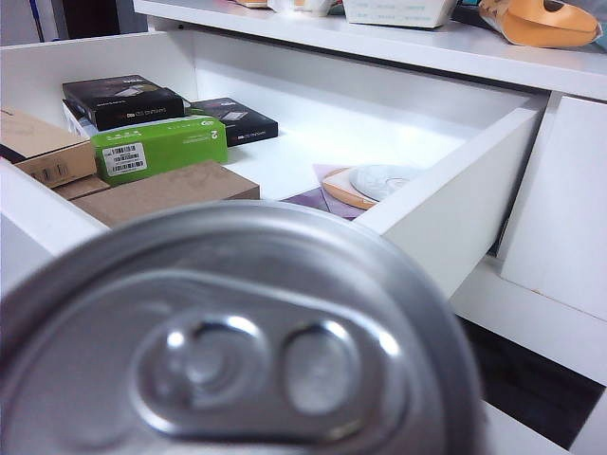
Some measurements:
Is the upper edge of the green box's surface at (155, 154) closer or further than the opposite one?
Closer.

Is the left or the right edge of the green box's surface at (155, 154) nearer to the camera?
The left edge.

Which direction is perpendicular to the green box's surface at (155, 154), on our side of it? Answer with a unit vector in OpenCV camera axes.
(0.57, 0.42, -0.71)

